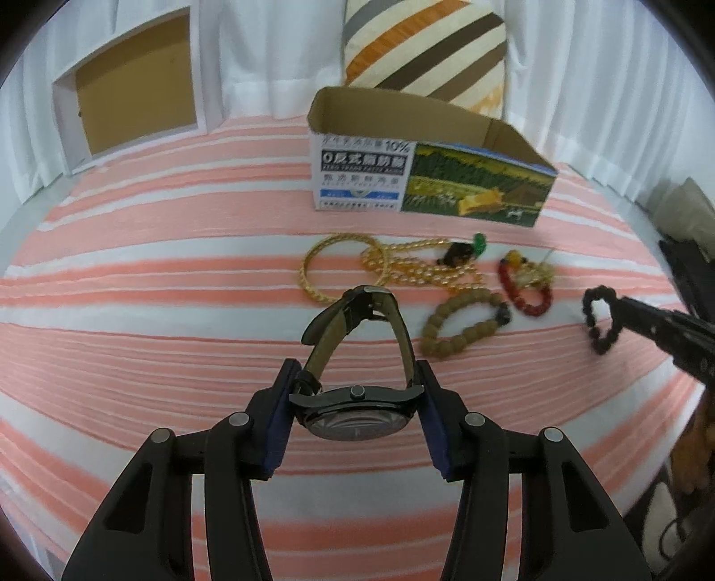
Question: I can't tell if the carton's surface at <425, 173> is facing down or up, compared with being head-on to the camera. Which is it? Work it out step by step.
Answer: Normal (right, down, forward): x=0.08, y=0.78, z=-0.62
Result: Down.

